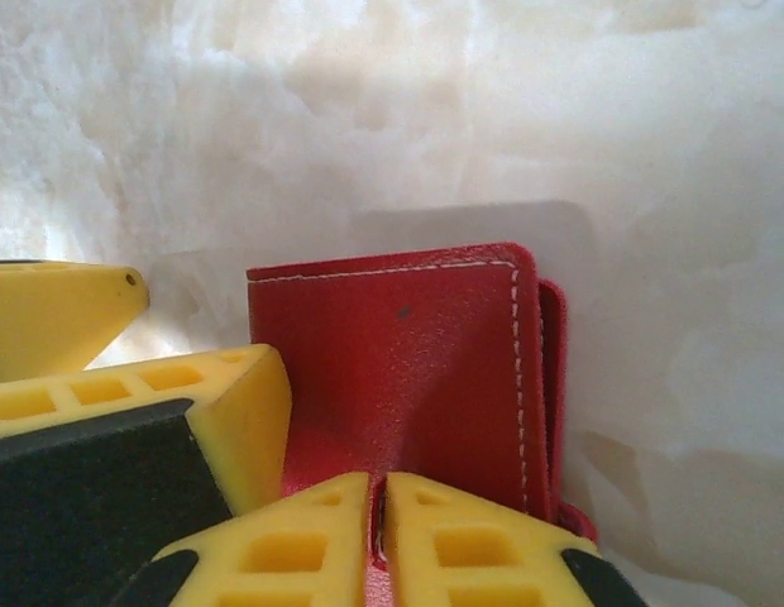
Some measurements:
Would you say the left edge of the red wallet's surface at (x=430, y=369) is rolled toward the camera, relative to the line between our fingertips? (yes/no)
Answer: no
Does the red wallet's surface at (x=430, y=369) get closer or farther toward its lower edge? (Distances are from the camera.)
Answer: farther
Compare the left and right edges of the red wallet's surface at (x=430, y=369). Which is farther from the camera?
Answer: left
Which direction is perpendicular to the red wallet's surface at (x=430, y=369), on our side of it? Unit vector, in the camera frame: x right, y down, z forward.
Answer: x=-0.55, y=0.10, z=-0.83
